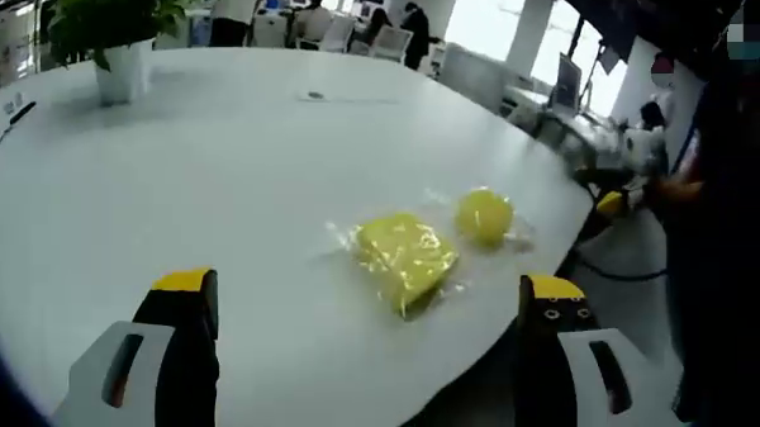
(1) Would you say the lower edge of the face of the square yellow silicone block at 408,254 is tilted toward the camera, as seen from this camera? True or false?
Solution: True.
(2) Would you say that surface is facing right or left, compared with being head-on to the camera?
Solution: Right.
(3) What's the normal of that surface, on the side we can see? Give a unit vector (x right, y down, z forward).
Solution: [0.30, -0.68, -0.66]
